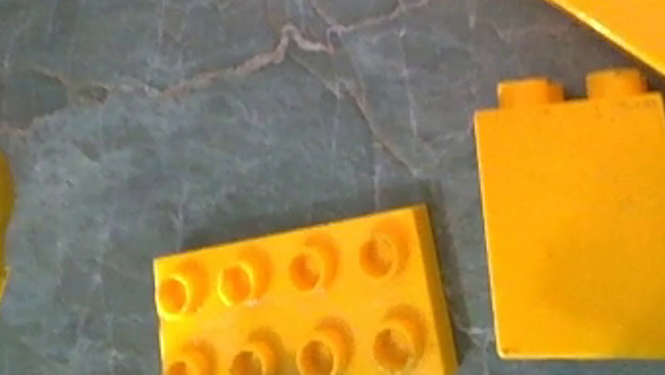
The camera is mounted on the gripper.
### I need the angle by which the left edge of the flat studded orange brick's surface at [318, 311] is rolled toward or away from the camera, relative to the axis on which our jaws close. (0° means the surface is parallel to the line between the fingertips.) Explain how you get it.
Normal (right, down, forward): (-0.42, 0.04, -0.91)
Line between the fingertips: (1.00, 0.01, -0.08)
Result: Away by 20°

